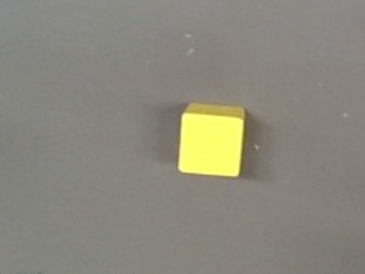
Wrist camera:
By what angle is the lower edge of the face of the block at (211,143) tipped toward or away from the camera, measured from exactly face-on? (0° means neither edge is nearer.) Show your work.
Normal (right, down, forward): x=-0.13, y=0.18, z=-0.97
Result: 11 degrees away
